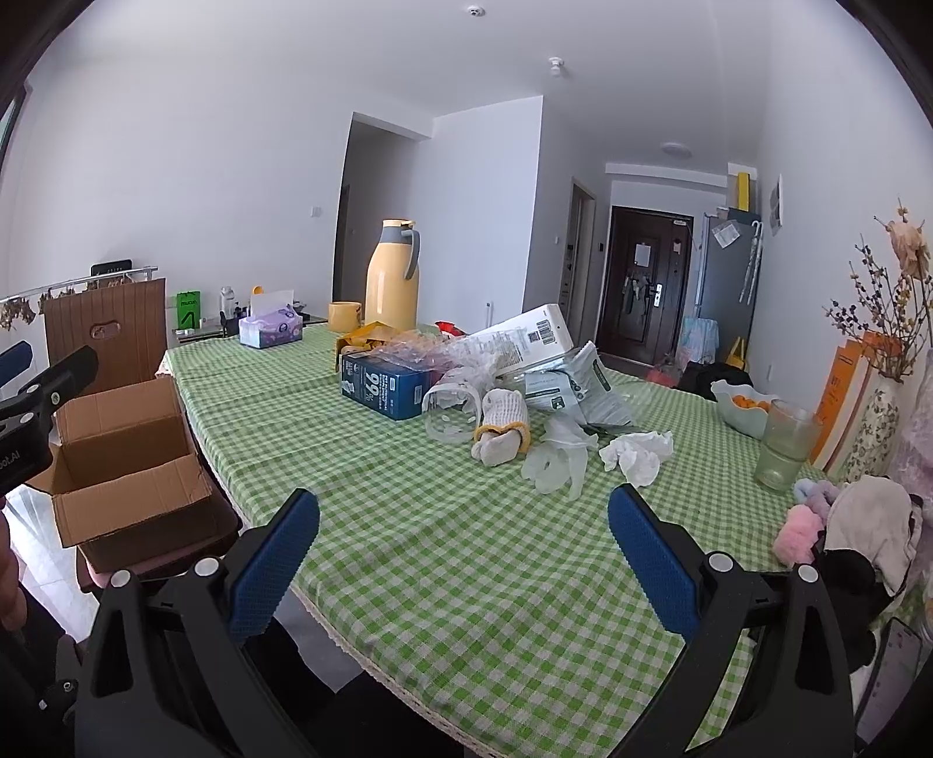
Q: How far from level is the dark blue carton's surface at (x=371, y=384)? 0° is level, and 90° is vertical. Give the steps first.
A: Normal (right, down, forward): [-0.59, 0.16, -0.79]
Up: [0.10, -0.95, -0.29]
Result: 89 deg
